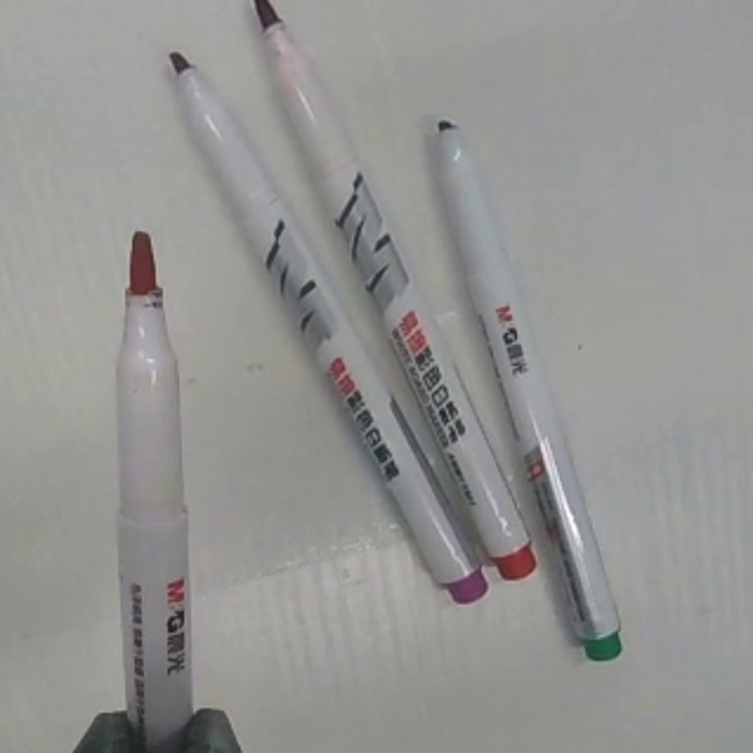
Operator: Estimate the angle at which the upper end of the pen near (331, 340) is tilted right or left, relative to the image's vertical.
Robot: 29 deg left
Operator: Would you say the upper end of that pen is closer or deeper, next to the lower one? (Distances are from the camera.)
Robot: Closer
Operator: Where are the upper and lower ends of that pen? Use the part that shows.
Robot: (175, 54) and (473, 601)
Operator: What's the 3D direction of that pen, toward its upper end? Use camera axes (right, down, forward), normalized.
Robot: [-0.47, -0.86, -0.20]
